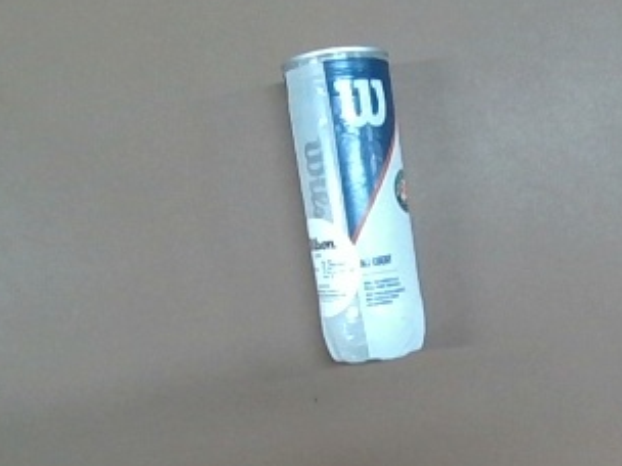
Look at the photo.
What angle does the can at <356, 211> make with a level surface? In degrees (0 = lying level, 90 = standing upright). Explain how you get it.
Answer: Ends: upper <336, 47>; lower <374, 361>
Axis, lower to upper (right, down, forward): x=-0.12, y=-0.99, z=0.00
Up: x=-0.17, y=0.03, z=-0.99
Result: 0°
